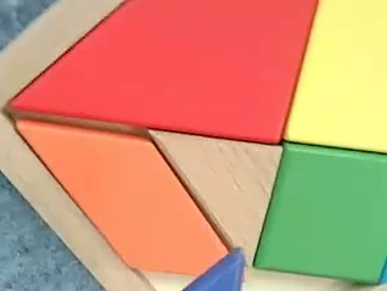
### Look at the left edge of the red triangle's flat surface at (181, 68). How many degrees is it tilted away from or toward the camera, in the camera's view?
4° toward

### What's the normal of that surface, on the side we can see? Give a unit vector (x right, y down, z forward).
(0.09, 0.19, -0.98)

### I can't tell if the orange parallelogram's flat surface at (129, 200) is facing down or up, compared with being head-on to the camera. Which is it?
down

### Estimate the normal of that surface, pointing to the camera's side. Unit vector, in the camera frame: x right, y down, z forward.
(0.09, 0.23, -0.97)

